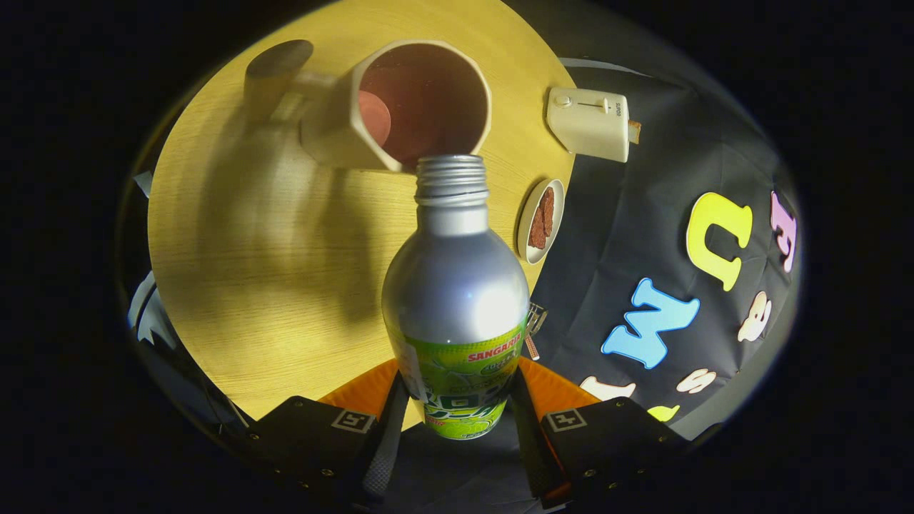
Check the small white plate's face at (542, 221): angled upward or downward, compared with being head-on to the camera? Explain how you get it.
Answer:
Normal (right, down, forward): (0.76, 0.26, -0.59)
Result: down
